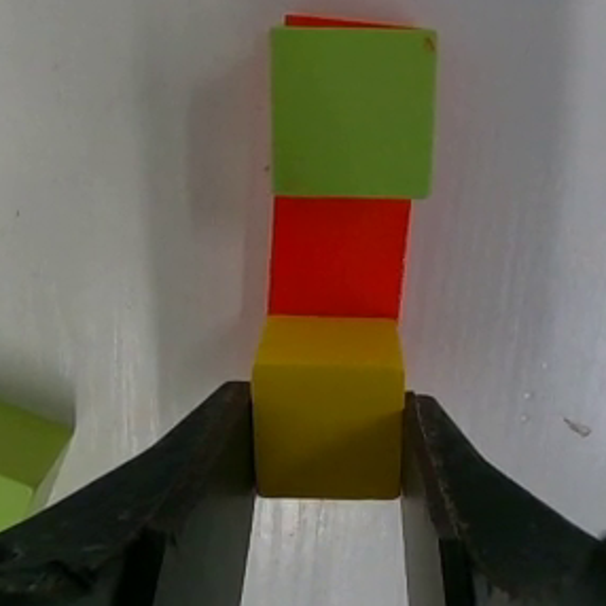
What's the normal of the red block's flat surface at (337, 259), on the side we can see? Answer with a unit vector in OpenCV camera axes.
x=-0.06, y=0.29, z=-0.95
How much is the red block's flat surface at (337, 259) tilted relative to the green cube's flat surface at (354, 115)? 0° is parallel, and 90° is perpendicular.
2 degrees
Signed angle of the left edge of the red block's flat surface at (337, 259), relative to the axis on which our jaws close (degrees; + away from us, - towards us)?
-1
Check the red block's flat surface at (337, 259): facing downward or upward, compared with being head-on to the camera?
down
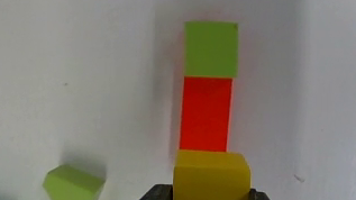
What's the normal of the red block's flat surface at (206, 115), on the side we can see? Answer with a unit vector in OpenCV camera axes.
x=-0.09, y=0.03, z=-1.00
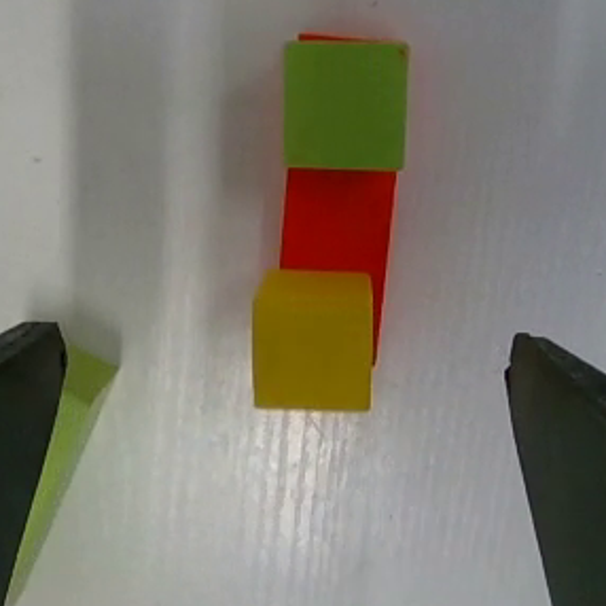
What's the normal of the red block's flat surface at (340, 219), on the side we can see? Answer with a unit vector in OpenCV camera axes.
x=-0.10, y=0.26, z=-0.96
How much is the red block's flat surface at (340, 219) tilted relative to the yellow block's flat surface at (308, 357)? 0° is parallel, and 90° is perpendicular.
4 degrees
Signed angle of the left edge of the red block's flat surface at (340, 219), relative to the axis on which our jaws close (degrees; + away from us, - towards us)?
4
